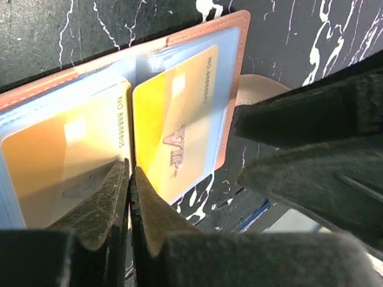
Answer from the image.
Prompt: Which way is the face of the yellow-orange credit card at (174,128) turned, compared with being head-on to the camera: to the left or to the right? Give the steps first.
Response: Normal (right, down, forward): (0.78, 0.42, -0.46)
Result: to the right

